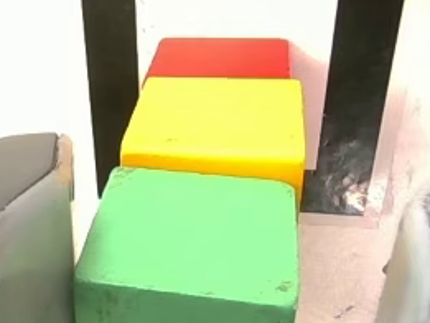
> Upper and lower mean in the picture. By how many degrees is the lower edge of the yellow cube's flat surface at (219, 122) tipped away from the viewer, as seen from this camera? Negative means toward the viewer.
-64
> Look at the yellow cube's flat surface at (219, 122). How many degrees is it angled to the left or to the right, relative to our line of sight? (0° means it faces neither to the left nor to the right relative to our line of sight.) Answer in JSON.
{"direction": "right", "degrees": 2}
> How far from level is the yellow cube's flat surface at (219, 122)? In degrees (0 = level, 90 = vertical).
89 degrees
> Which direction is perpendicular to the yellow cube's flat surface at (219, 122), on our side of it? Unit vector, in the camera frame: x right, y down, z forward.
[0.02, -0.87, -0.49]
